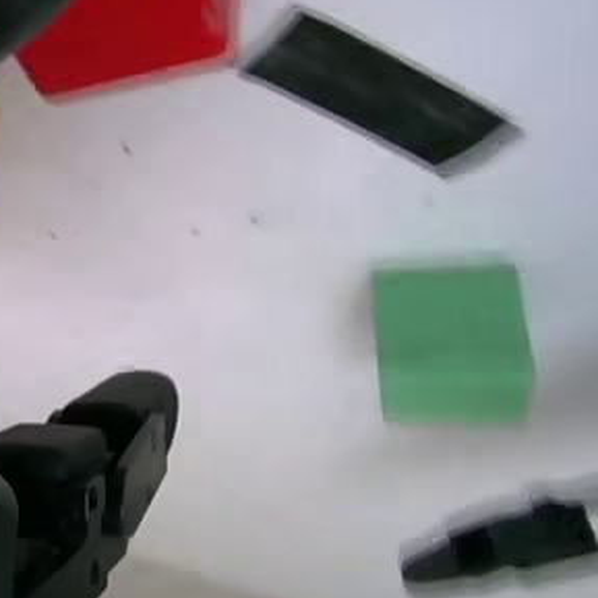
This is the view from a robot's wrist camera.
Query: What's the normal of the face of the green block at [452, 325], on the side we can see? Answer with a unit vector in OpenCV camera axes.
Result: [-0.06, -0.52, -0.85]
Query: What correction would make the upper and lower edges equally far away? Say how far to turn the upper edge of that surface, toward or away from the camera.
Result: turn it 30° toward the camera
